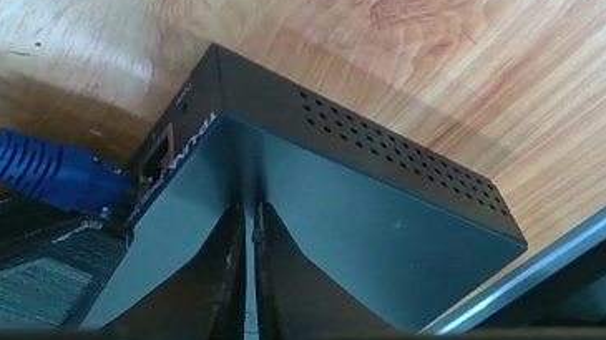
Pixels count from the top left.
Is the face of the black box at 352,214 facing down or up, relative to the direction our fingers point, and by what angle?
9 degrees up
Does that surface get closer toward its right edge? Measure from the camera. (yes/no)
no
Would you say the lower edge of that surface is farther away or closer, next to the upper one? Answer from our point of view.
farther away
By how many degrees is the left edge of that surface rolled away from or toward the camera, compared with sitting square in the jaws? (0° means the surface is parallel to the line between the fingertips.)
7 degrees toward
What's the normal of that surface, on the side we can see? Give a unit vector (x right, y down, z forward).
[0.17, 0.68, -0.71]
